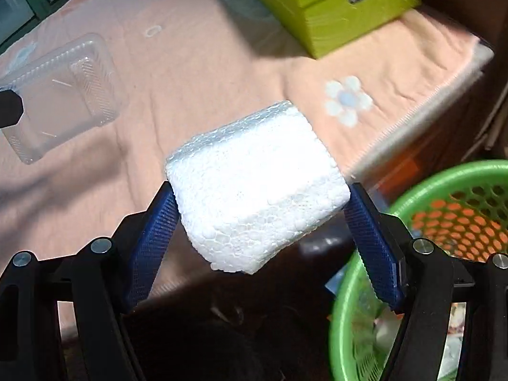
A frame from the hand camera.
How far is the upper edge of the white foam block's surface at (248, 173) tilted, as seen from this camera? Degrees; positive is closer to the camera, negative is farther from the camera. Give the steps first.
Normal (right, down, forward): x=-0.15, y=-0.36, z=-0.92
Result: -24

